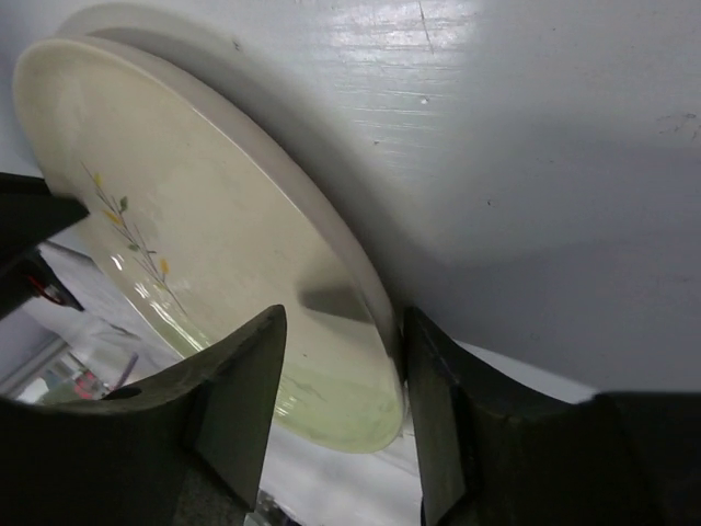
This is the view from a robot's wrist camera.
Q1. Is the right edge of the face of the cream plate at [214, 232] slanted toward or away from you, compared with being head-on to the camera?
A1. Toward me.

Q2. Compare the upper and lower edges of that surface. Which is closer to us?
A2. The upper edge.

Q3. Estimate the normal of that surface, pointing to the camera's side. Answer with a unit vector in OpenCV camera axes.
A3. x=-0.54, y=0.62, z=-0.57

